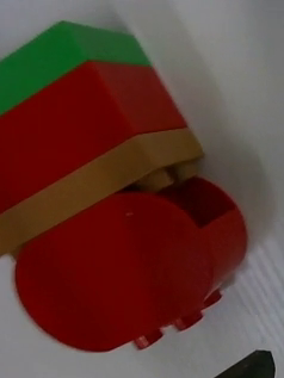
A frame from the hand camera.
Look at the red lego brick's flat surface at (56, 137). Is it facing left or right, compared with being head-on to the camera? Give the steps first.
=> Normal (right, down, forward): (-0.48, 0.18, -0.86)
Result: left
